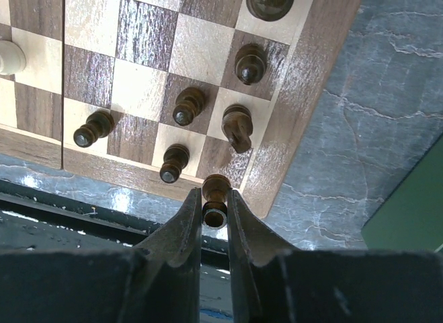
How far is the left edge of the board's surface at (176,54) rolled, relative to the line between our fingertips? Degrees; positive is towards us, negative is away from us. -4
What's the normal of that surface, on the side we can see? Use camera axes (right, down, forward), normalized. [-0.06, 0.46, -0.89]
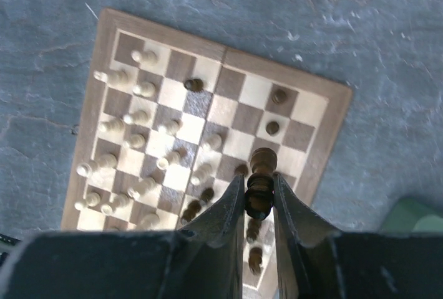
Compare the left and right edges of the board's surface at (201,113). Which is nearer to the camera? the right edge
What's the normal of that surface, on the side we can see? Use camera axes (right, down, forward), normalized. [-0.21, 0.18, -0.96]
